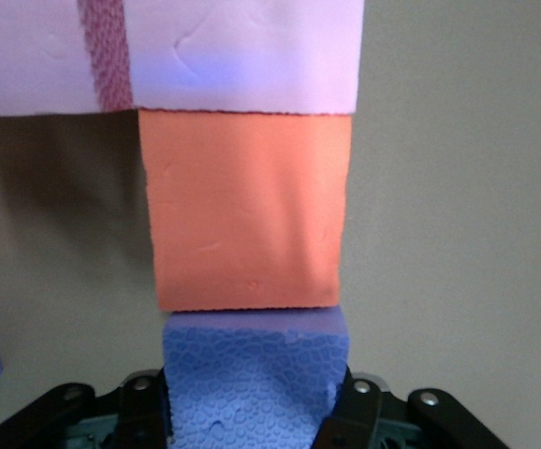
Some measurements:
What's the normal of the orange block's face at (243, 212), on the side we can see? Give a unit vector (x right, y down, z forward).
x=0.03, y=0.27, z=-0.96
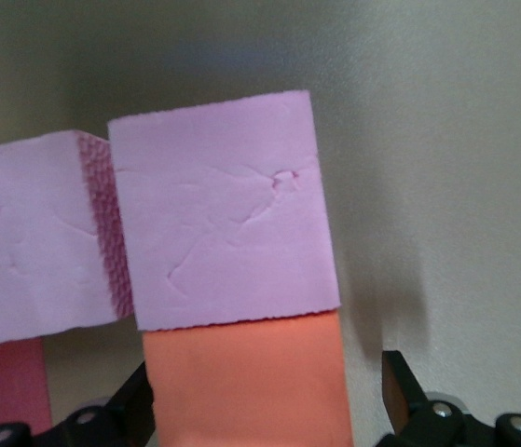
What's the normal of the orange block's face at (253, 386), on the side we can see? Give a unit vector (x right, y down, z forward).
x=-0.16, y=0.01, z=-0.99
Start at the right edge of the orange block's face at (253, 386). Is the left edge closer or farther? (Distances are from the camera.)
farther
